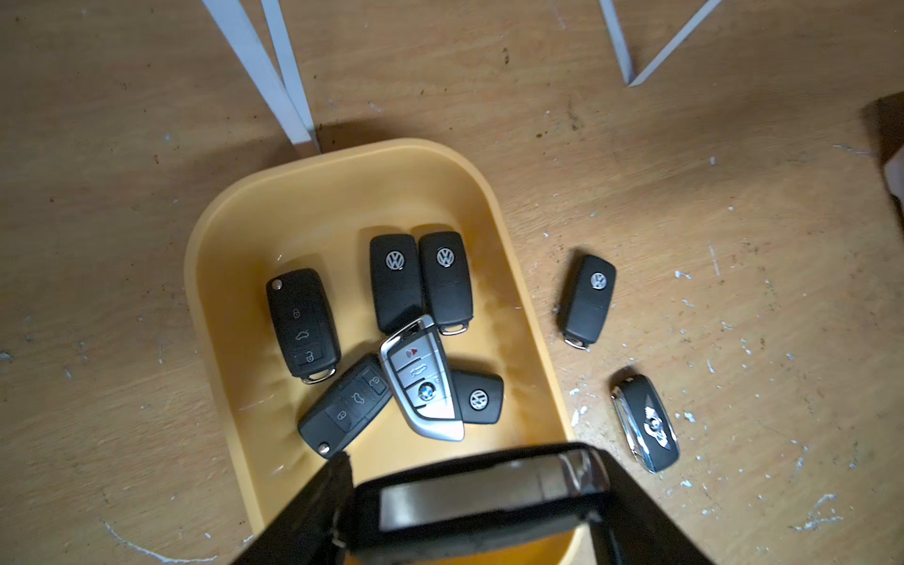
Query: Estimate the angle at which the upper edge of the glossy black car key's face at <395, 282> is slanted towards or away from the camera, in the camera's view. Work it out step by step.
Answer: Normal (right, down, forward): (0.16, -0.07, -0.98)
Result: 4 degrees away
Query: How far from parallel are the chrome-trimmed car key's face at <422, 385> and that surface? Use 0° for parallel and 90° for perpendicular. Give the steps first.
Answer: Normal (right, down, forward): (0.09, -0.10, -0.99)
Other normal: (0.16, -0.07, -0.98)
Result: 4 degrees
